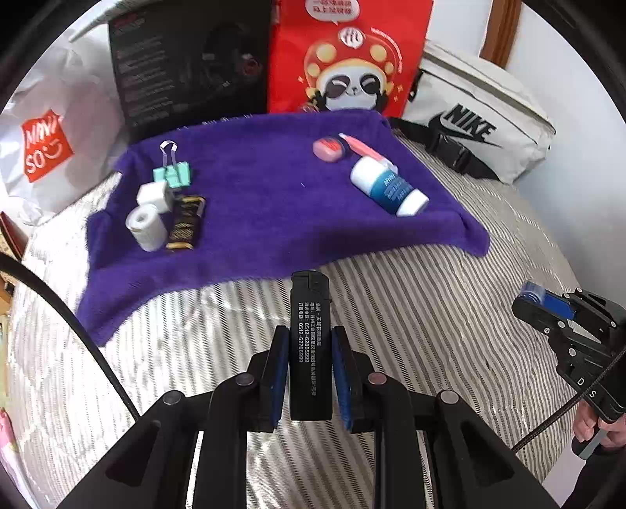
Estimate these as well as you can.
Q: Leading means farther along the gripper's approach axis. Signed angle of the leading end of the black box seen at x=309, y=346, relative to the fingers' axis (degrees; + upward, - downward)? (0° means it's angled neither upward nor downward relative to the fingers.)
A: 45
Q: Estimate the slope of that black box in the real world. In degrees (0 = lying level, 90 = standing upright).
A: 1 degree
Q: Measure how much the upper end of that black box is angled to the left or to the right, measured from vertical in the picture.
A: 0 degrees
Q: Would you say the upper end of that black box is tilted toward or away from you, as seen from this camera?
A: away from me
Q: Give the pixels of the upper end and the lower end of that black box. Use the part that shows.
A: x=310, y=271 and x=309, y=420
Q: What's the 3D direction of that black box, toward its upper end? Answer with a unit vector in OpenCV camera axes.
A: x=0.00, y=-0.83, z=0.56
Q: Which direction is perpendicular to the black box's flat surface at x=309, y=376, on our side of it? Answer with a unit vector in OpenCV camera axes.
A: x=0.01, y=-0.53, z=-0.85
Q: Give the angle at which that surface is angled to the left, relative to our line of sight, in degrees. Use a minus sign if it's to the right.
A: 0
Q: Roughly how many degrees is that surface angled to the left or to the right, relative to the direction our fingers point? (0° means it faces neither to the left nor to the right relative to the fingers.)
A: to the left by 2 degrees
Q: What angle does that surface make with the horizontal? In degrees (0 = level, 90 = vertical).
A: 7 degrees
